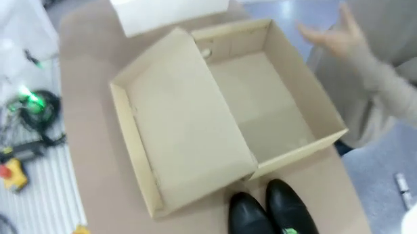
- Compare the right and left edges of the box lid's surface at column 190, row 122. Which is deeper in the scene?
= the left edge
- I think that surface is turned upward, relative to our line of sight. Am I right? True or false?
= true
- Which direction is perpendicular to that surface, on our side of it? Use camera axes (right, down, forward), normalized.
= x=-0.50, y=-0.21, z=-0.84
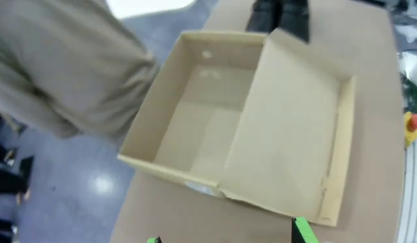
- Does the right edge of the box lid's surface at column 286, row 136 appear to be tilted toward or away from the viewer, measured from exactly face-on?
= away from the viewer
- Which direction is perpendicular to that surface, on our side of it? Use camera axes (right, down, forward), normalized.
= x=0.29, y=-0.28, z=-0.91
